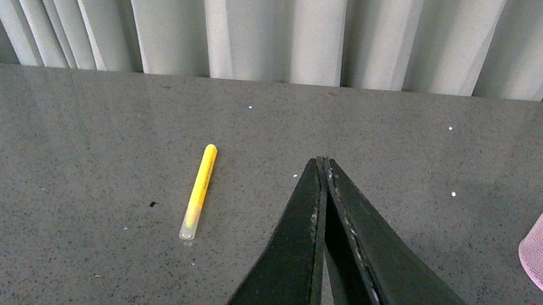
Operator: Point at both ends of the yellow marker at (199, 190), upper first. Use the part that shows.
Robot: (212, 144) and (185, 239)
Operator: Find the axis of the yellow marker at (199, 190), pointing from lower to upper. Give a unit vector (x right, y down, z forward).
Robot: x=0.06, y=-0.69, z=0.72
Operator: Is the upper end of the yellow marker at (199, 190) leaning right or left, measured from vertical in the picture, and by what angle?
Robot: right by 16 degrees
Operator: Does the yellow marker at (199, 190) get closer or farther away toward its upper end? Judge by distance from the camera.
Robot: farther away
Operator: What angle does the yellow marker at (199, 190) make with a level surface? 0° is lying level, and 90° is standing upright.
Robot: 3 degrees
